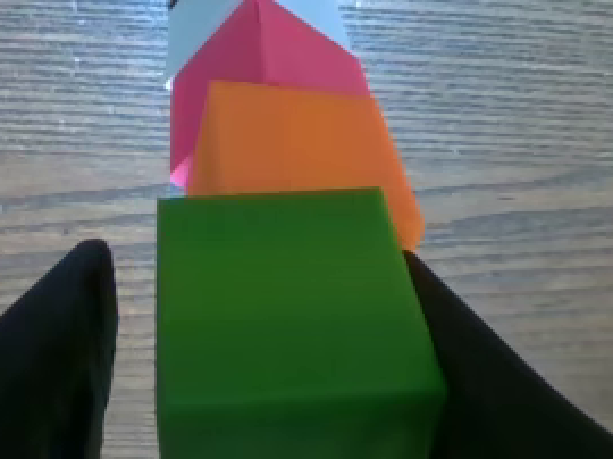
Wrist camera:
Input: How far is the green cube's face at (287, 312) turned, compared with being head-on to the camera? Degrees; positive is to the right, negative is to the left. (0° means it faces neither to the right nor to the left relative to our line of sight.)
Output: 5
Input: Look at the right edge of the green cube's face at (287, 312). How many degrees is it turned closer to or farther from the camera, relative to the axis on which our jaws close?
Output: 5° farther
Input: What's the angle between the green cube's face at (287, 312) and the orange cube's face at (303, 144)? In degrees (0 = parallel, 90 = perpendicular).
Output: 14°
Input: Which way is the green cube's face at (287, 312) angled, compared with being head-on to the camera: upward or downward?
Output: up
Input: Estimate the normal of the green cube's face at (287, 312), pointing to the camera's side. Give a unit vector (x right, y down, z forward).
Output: x=0.09, y=-0.59, z=-0.80
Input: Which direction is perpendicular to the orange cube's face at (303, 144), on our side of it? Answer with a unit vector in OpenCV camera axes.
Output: x=0.32, y=-0.63, z=-0.71
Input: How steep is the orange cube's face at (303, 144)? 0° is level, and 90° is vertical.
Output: 87°
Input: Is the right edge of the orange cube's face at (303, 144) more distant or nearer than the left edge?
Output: more distant
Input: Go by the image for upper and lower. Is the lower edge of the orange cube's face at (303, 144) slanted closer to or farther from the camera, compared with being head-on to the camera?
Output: closer
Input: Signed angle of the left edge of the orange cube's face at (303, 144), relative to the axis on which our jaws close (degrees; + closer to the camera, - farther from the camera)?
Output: 18
